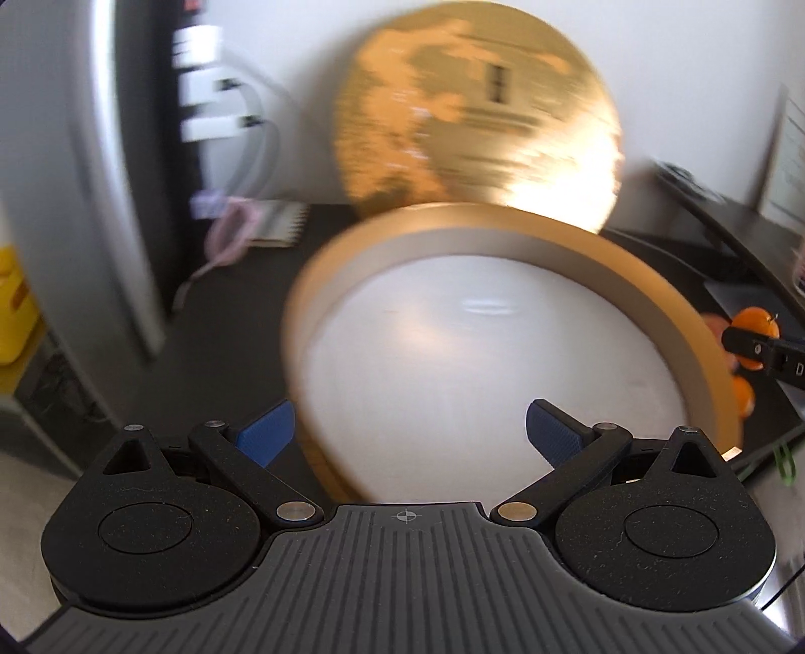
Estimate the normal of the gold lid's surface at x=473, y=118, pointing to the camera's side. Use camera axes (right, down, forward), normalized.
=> (0.09, 0.38, -0.92)
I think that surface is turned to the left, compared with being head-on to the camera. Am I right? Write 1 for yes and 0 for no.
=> 0
